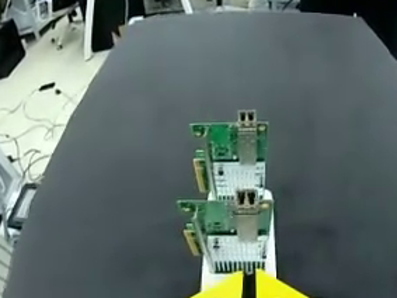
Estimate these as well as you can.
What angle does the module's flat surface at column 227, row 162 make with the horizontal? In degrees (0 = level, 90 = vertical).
89 deg
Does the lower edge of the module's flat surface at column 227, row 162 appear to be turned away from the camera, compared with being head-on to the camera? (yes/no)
yes
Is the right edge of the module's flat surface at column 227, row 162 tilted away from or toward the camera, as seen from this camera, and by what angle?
6 deg toward the camera
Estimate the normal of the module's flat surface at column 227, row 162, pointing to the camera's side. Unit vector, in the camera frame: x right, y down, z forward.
(-0.13, 0.72, -0.68)
